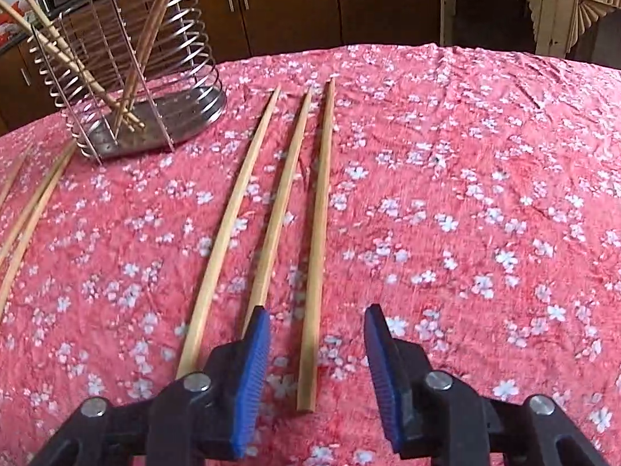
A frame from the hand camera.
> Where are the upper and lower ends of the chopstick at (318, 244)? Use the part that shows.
(332, 76) and (304, 411)
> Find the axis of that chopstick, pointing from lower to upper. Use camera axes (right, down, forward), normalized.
(0.08, -0.77, 0.63)
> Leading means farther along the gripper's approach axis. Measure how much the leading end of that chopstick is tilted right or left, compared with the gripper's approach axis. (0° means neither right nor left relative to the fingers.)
right by 5°
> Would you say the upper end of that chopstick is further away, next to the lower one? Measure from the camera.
yes
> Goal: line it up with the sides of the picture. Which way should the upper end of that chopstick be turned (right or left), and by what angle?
turn it left by 5°
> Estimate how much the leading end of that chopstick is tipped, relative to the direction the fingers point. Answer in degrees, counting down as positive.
-35
